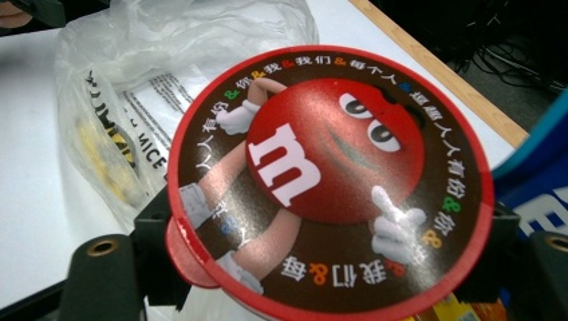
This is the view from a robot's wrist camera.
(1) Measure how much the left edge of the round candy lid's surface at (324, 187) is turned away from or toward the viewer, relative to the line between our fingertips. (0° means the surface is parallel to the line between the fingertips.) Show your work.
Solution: Normal (right, down, forward): (0.01, -0.49, -0.87)
Line between the fingertips: (1.00, 0.01, 0.01)
Result: 0°
